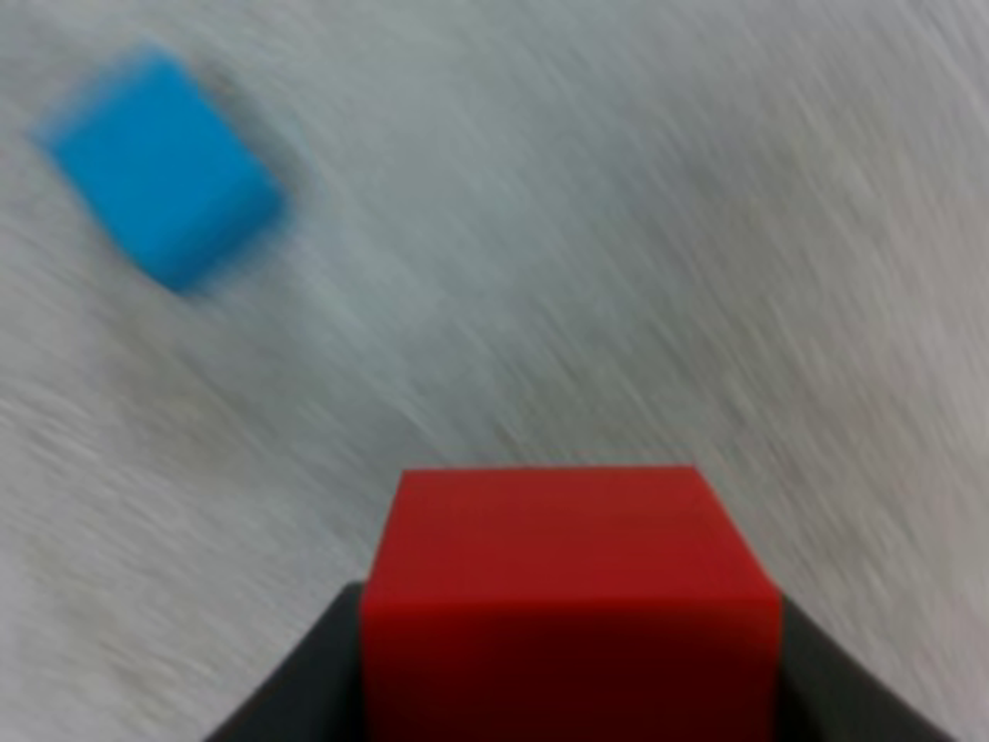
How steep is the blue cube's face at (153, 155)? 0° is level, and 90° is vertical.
3 degrees.

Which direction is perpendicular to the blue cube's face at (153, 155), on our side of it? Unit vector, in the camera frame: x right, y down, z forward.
(0.08, 0.01, -1.00)

